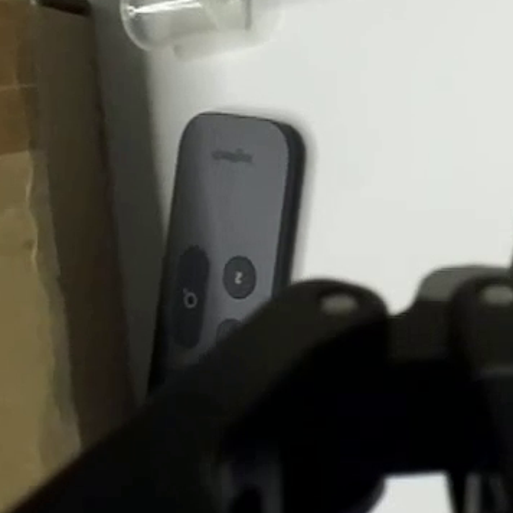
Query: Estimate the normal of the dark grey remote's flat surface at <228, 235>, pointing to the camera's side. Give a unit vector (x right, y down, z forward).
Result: (-0.63, 0.01, -0.78)
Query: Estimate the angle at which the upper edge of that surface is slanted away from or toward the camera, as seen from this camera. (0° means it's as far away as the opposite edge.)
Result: 1° away from the camera
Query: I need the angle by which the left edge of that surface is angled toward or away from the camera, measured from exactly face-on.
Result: 41° away from the camera
